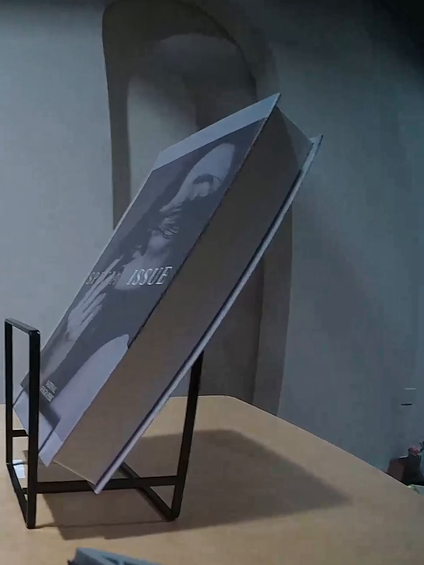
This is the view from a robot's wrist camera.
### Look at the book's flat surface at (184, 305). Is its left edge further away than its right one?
No

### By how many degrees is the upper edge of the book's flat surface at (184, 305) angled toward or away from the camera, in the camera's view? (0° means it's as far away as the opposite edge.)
Toward the camera by 3 degrees

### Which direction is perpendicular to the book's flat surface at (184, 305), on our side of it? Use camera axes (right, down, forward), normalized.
(0.53, 0.00, -0.85)

